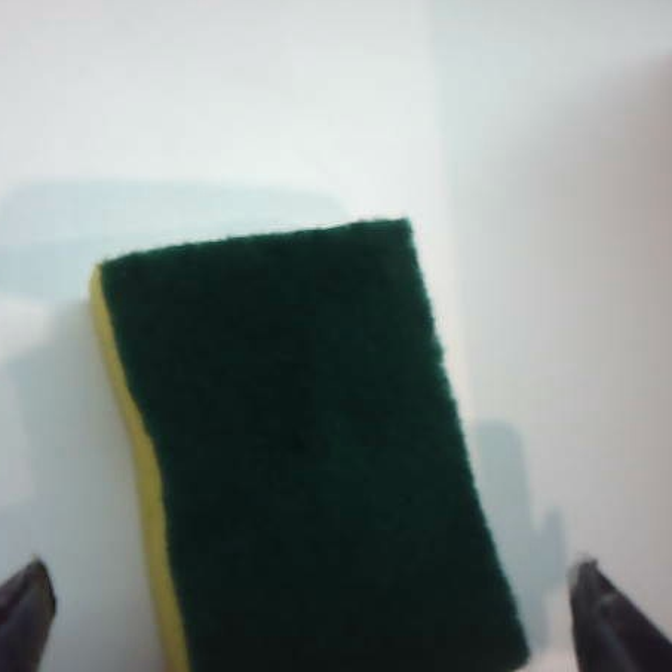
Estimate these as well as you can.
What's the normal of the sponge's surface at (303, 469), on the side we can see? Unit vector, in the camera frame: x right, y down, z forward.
(0.40, -0.17, -0.90)

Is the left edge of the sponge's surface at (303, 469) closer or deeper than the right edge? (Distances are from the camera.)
Closer.

